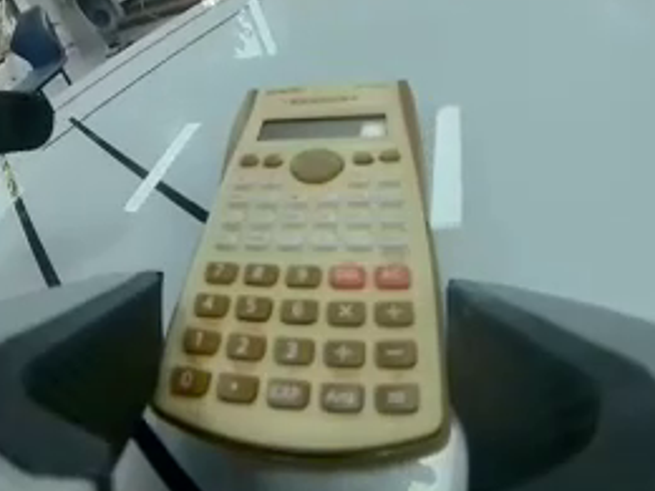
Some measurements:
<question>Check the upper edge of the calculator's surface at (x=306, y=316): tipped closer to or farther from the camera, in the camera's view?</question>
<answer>farther</answer>
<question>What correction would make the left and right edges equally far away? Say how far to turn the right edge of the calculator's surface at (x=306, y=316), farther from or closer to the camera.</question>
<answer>turn it 12° farther from the camera</answer>
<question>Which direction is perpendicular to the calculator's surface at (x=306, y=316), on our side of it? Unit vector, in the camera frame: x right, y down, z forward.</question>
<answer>(-0.16, -0.52, -0.84)</answer>
